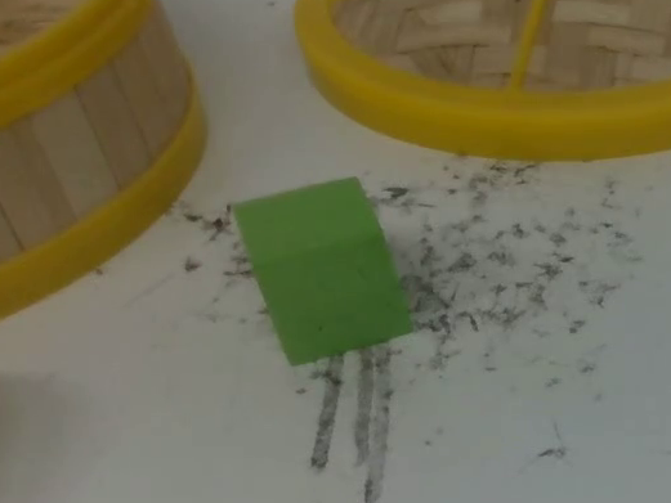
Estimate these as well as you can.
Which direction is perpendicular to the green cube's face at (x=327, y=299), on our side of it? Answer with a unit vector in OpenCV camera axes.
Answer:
(0.09, 0.44, -0.89)
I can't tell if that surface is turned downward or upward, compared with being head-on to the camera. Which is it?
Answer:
downward
